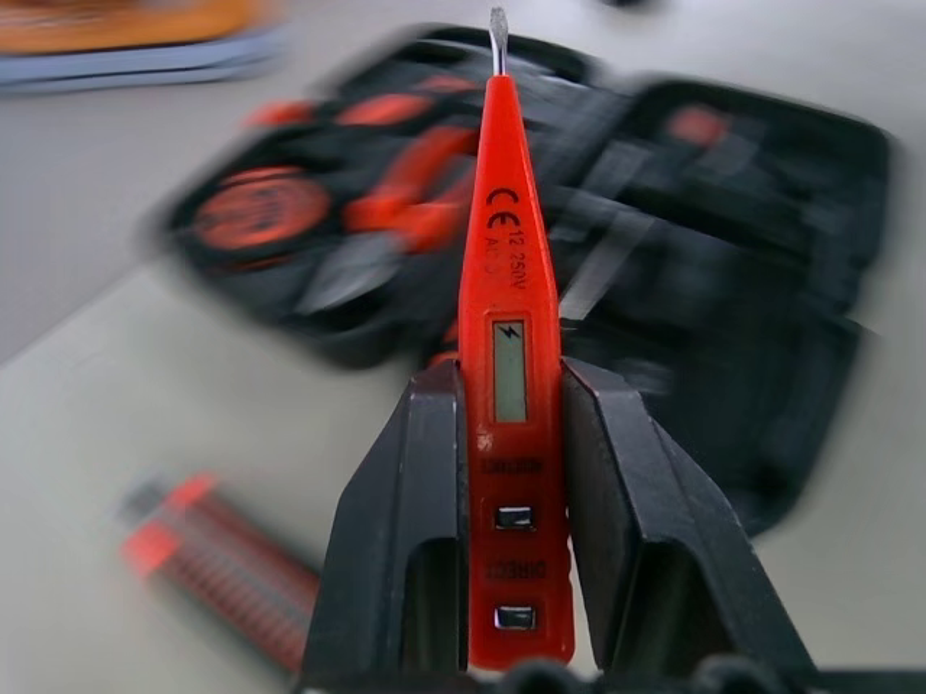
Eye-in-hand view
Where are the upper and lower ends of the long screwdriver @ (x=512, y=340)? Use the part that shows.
(x=497, y=9) and (x=526, y=668)
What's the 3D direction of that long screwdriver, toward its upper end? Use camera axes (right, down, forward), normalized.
x=-0.02, y=-0.97, z=0.26
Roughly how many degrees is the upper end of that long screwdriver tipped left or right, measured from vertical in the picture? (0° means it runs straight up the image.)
Left by 2 degrees
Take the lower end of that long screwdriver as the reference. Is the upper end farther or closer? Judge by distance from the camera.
Farther
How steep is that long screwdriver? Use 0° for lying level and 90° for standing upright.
20 degrees
